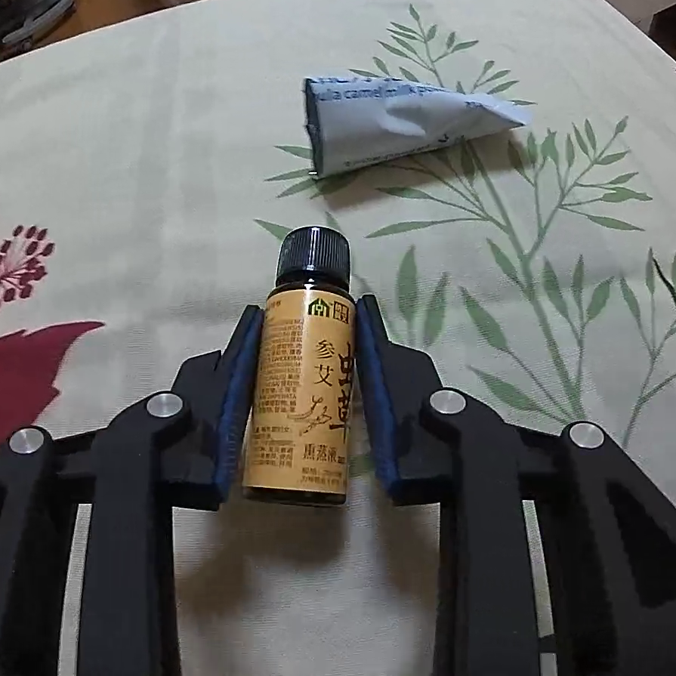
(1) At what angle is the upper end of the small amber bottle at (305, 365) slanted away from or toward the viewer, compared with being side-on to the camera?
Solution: 18 deg away.
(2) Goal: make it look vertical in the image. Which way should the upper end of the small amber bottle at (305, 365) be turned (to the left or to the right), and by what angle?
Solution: Turn it 5 deg left.
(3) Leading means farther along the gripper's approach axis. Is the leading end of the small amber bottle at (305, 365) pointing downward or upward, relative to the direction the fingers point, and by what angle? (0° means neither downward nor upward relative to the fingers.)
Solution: 38 deg up.
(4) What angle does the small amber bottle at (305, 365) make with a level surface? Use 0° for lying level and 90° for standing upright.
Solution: 4 deg.
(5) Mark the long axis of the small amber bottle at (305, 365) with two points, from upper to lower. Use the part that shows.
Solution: (316, 226) and (294, 503)
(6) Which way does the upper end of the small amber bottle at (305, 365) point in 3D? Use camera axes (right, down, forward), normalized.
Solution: [0.04, -0.94, 0.34]
